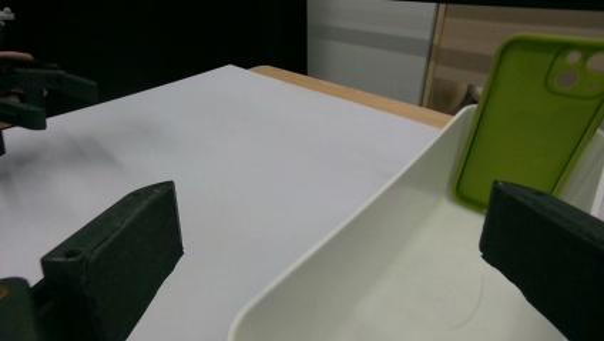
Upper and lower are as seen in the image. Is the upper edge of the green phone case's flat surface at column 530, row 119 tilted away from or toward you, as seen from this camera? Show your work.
Normal (right, down, forward): x=-0.62, y=0.39, z=-0.68
Result: Toward.
